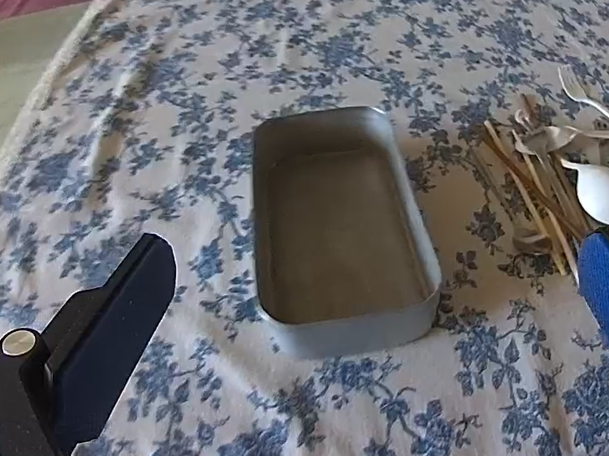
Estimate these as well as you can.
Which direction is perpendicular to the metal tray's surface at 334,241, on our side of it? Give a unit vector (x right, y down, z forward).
[-0.14, -0.60, -0.79]

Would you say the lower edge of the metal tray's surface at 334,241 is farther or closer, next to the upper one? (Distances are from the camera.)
Closer

